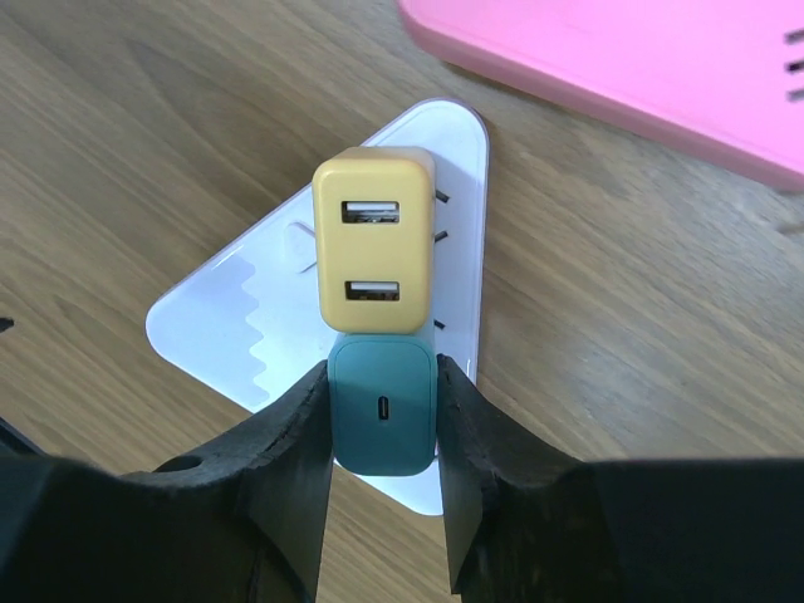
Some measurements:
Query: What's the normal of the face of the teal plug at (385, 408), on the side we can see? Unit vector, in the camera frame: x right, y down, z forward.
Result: [-0.05, 0.33, -0.94]
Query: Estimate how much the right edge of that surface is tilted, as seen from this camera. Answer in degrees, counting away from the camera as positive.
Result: -5
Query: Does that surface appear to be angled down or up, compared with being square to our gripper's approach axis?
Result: Up.
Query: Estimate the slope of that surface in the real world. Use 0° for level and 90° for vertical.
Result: 14 degrees.
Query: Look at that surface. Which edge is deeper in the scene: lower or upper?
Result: Lower.
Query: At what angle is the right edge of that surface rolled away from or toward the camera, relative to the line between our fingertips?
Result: Toward by 2 degrees.
